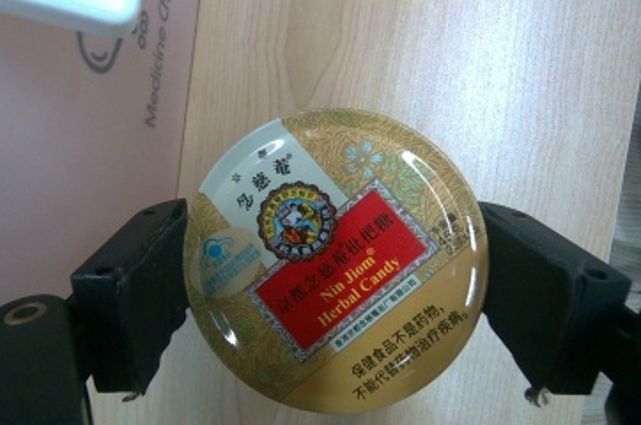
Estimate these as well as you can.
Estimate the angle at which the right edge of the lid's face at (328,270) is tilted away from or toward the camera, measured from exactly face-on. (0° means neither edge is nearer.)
0 degrees

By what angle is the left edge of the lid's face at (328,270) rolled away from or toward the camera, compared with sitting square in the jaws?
away by 5 degrees

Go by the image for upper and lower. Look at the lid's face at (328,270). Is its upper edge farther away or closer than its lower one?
closer

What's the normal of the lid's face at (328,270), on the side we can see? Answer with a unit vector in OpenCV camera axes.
[-0.02, 0.08, -1.00]

